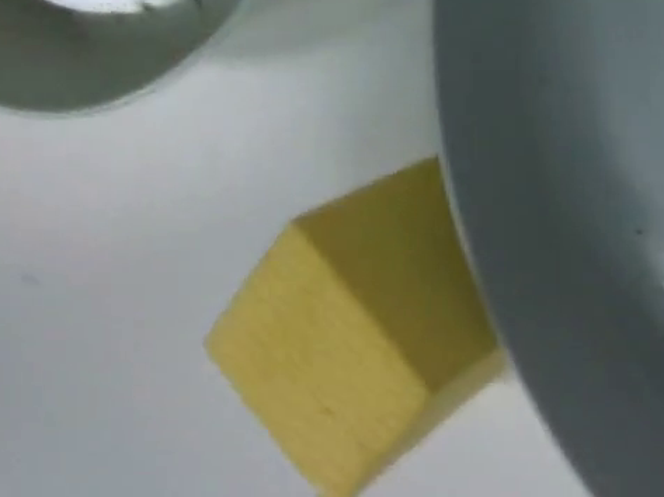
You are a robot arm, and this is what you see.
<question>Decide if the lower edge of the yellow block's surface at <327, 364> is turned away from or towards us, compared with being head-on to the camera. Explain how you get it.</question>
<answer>Normal (right, down, forward): [-0.68, 0.32, -0.66]
Result: Away.</answer>
